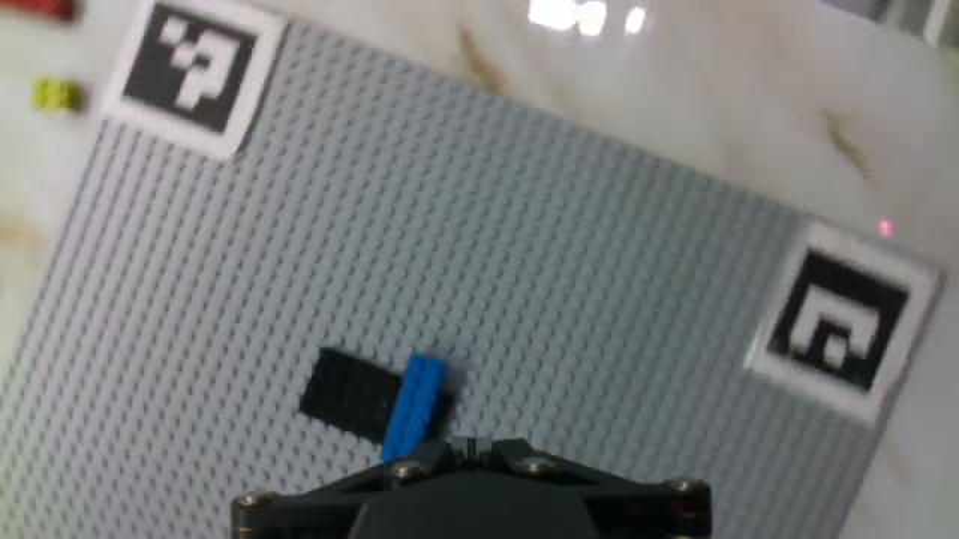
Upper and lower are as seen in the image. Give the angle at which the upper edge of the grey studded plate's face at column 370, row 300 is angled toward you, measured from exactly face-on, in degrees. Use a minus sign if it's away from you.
4
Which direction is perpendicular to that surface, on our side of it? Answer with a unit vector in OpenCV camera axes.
(-0.04, 0.03, -1.00)
